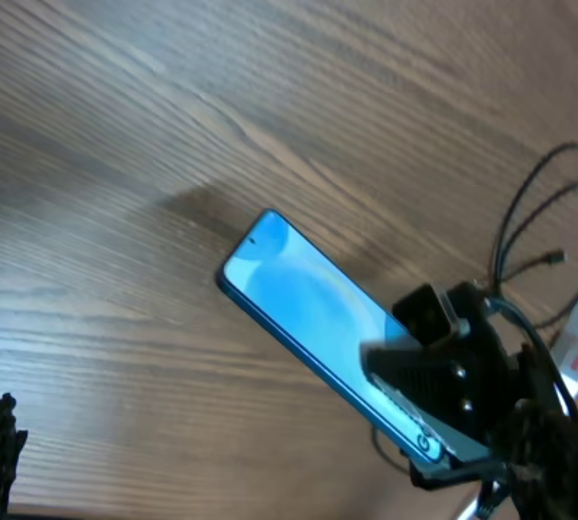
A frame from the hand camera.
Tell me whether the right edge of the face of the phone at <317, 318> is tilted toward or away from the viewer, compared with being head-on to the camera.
away
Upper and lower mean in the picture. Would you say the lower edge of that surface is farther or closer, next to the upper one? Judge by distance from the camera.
closer
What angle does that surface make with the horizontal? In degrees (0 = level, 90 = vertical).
54 deg
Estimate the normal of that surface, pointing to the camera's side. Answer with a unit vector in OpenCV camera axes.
[0.57, -0.50, -0.65]
